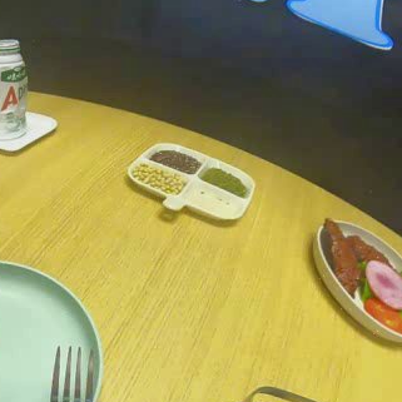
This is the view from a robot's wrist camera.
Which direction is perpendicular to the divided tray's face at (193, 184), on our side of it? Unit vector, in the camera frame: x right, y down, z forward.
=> (0.33, -0.79, -0.52)
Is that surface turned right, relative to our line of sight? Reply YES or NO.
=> YES
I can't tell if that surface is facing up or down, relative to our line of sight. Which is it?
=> up
